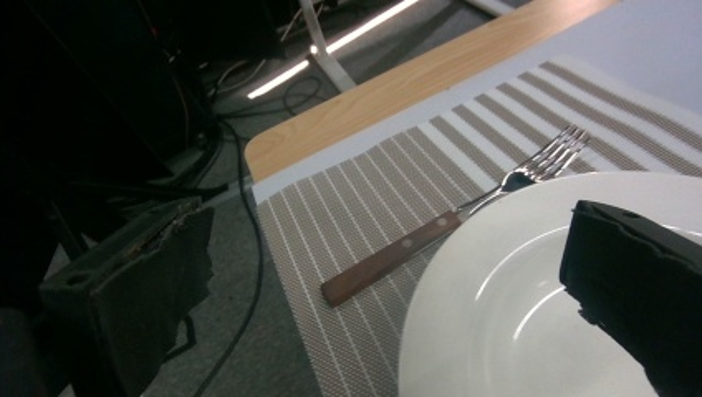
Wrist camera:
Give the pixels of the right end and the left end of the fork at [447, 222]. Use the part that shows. [589, 136] and [324, 297]
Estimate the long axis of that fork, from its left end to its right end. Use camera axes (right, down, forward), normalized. [0.86, -0.48, 0.19]
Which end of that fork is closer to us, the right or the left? left
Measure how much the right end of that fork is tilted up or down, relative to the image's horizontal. 31° up
